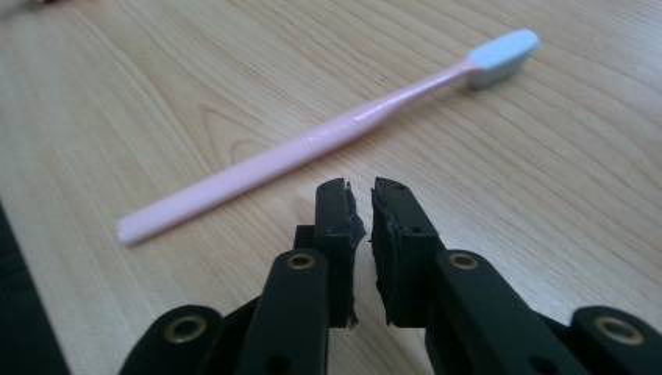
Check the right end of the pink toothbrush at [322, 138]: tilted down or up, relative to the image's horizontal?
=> up
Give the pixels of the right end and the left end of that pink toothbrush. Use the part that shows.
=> [537, 36] and [117, 236]
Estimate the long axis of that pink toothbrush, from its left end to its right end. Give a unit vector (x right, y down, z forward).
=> (0.90, -0.43, -0.02)
